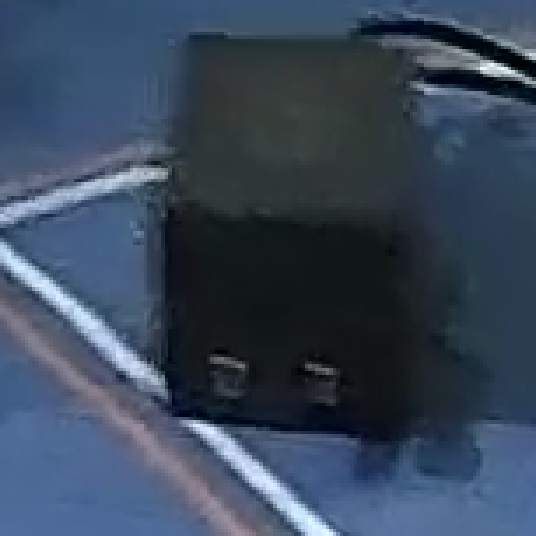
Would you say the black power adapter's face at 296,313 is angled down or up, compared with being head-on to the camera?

down

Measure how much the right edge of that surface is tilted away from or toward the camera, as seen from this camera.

0 degrees

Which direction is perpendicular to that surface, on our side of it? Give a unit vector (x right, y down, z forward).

x=0.00, y=0.46, z=-0.89

